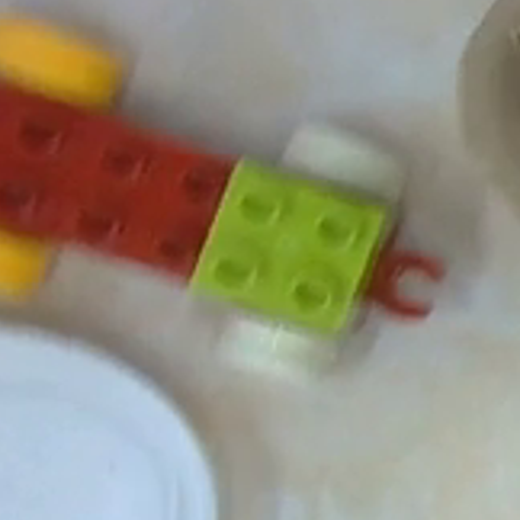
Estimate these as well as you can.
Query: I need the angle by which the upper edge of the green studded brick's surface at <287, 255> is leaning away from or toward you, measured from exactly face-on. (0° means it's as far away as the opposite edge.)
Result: Toward by 1°.
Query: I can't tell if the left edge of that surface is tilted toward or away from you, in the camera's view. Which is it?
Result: Away.
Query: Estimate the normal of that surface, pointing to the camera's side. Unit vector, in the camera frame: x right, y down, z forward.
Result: (-0.17, 0.01, -0.99)
